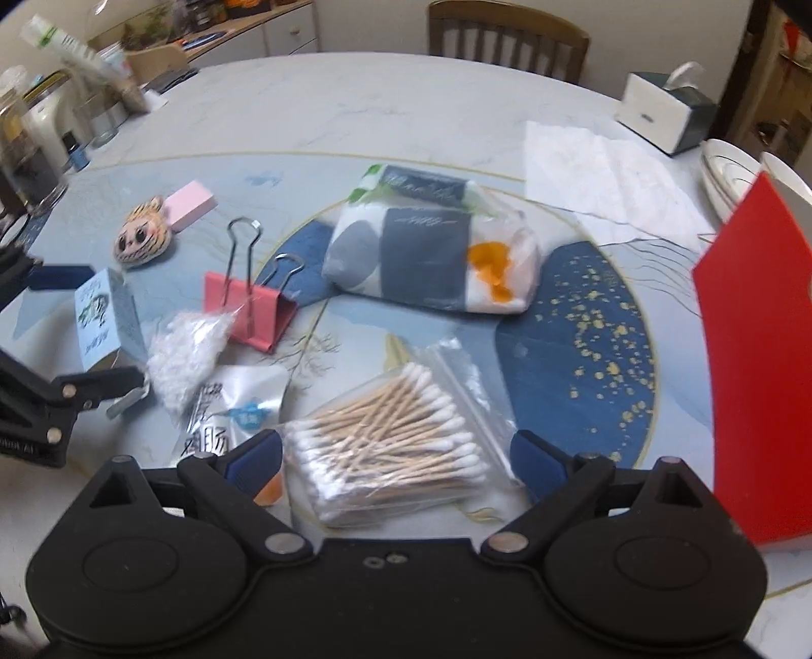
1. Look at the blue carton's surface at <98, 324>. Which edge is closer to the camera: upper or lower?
the lower edge
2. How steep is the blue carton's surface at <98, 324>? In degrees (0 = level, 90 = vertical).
2°
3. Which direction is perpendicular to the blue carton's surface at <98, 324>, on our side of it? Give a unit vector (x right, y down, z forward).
[0.03, -0.49, -0.87]
